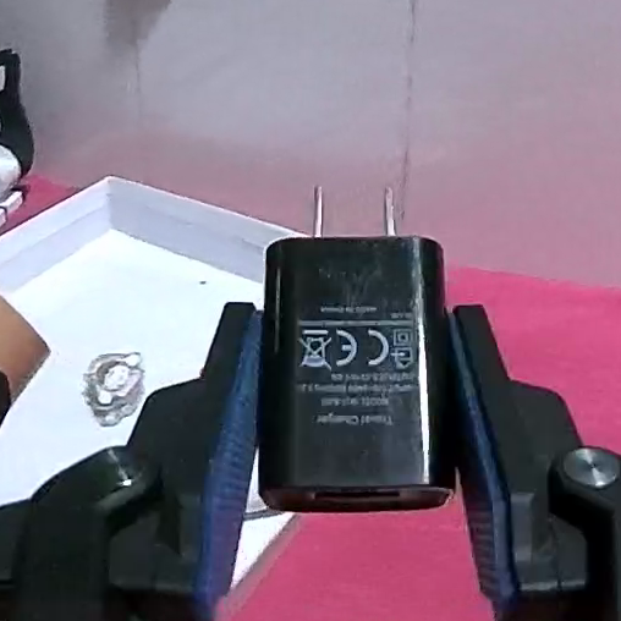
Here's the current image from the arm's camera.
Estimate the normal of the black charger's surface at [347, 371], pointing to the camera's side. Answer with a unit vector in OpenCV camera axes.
(-0.06, -0.37, -0.93)
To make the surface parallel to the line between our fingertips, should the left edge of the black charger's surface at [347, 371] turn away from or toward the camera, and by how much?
Turn it toward the camera by 1 degree.
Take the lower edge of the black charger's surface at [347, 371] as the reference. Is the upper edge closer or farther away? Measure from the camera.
Farther away.
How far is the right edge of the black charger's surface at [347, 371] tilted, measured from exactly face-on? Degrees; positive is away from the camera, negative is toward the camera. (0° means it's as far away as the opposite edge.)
-1
